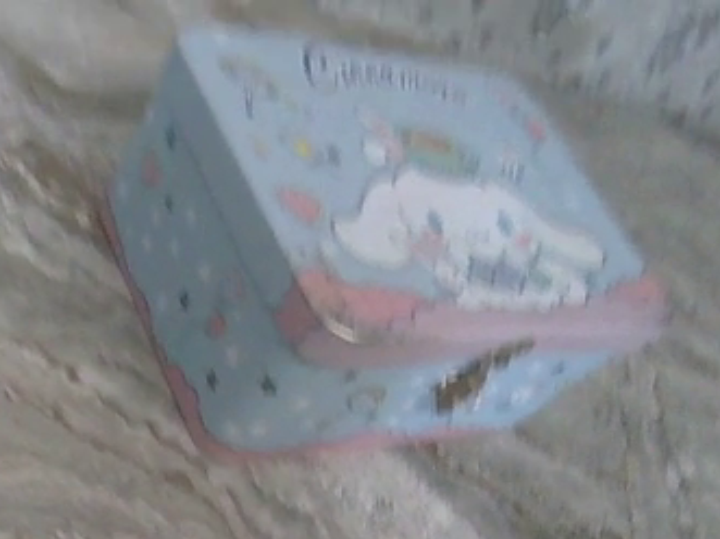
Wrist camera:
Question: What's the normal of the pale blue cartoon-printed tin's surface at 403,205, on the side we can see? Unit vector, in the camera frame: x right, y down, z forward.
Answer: x=0.57, y=-0.62, z=-0.54

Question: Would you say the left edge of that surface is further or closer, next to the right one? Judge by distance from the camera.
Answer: closer

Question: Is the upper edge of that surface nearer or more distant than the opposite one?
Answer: more distant

